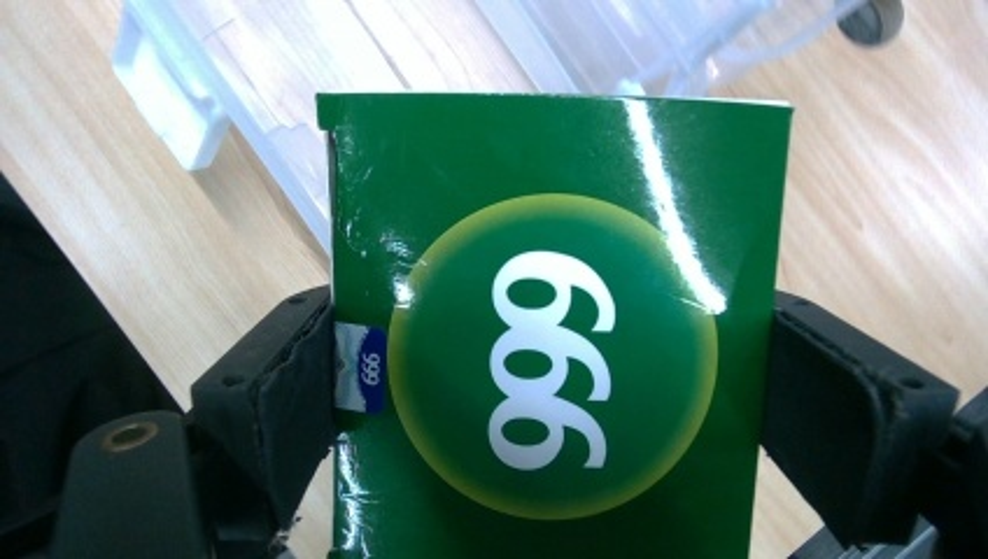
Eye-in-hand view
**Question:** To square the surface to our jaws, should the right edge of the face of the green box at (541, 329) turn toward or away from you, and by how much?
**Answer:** Turn it away from me by 3°.

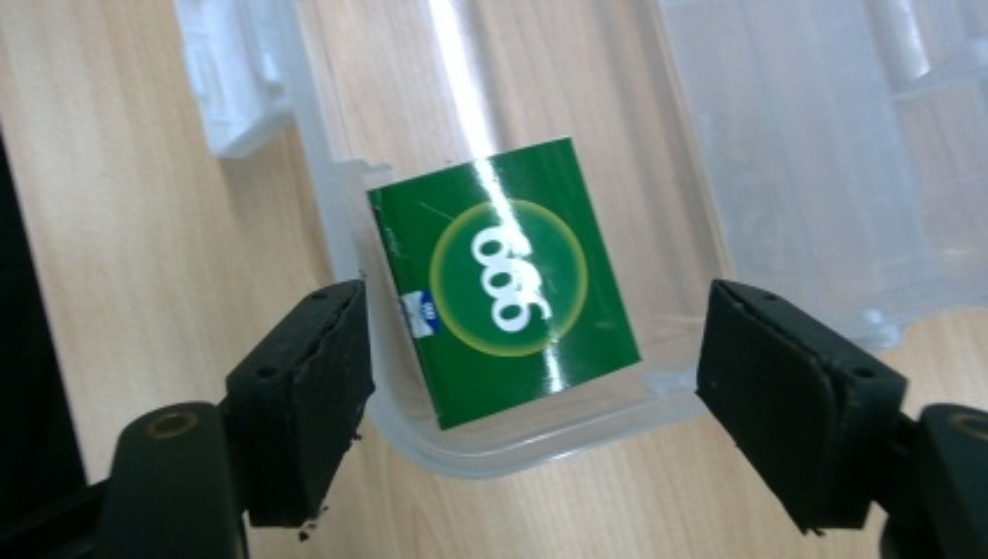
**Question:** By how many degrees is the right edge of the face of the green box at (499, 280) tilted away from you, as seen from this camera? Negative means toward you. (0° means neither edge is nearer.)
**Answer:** 8

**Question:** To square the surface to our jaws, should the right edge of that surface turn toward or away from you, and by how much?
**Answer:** Turn it toward me by 7°.

